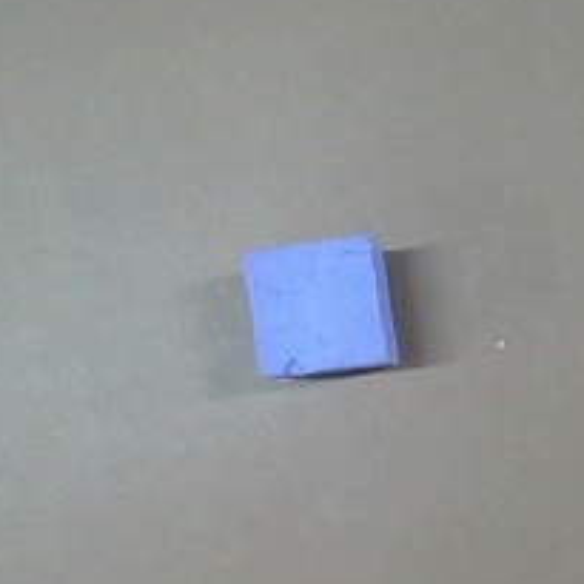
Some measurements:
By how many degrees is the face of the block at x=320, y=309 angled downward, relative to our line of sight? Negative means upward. -5
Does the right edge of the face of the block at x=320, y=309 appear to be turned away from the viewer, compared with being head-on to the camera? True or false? false
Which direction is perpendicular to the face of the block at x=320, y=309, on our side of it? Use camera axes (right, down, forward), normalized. (-0.18, -0.09, -0.98)
